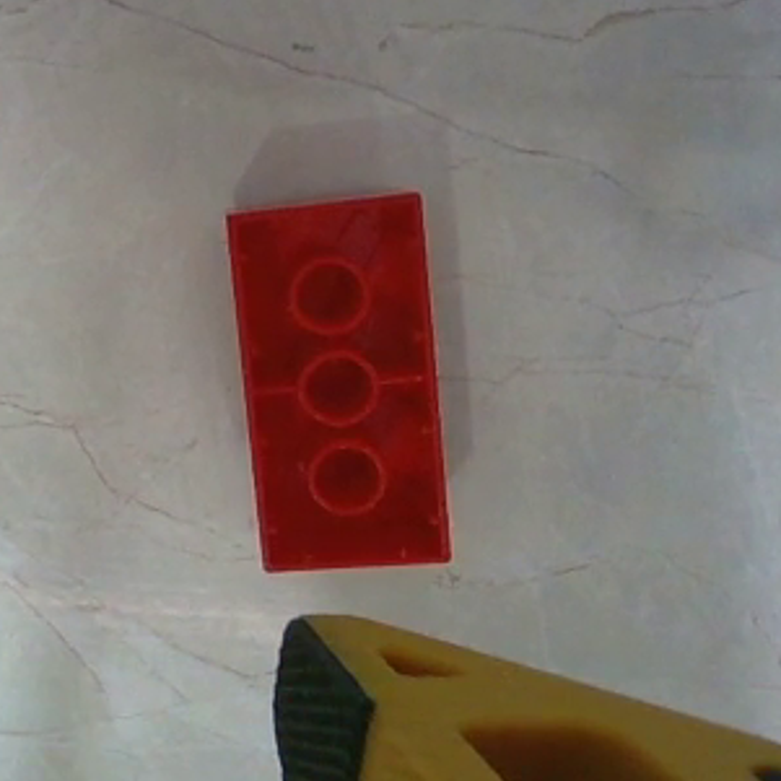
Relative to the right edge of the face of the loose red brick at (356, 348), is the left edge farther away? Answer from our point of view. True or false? false
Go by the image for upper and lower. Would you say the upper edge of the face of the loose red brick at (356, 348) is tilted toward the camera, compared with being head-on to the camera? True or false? true
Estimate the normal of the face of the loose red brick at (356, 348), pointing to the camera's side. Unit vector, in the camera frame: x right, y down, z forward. x=0.18, y=0.22, z=-0.96
